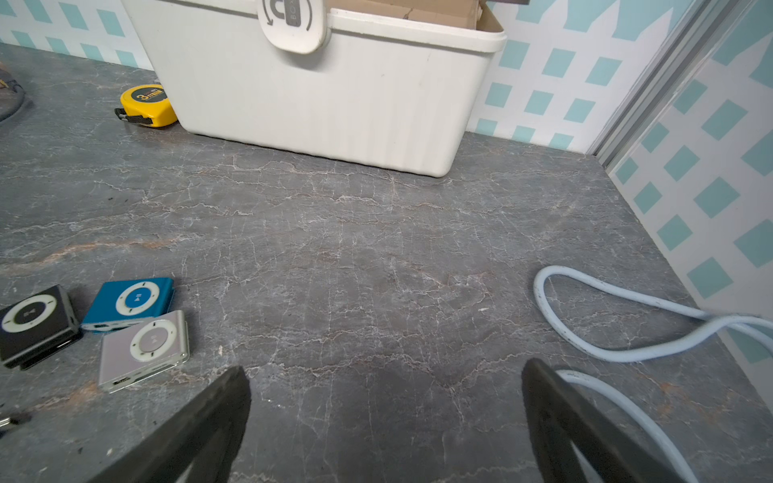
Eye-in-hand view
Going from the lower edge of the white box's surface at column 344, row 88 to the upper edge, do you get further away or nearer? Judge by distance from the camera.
nearer

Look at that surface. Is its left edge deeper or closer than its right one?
deeper

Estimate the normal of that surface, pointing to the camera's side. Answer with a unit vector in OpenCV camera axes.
[-0.11, 0.80, -0.59]

